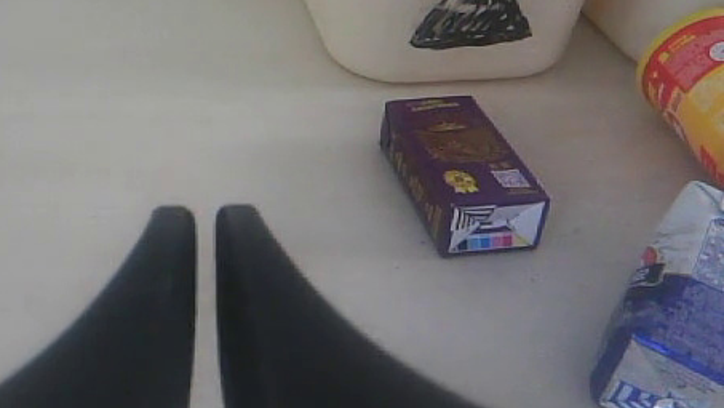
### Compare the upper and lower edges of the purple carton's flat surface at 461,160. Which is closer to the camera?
the lower edge

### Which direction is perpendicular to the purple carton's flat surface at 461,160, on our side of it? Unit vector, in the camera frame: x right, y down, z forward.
x=0.07, y=-0.78, z=-0.62

